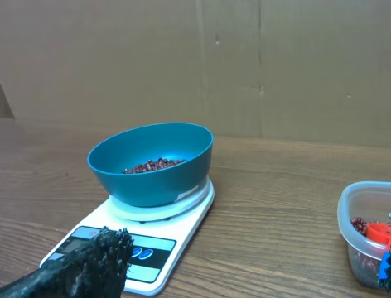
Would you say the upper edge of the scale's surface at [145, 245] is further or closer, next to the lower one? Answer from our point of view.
further

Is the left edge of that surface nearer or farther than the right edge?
farther

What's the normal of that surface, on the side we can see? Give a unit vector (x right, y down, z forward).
x=-0.16, y=-0.86, z=-0.49

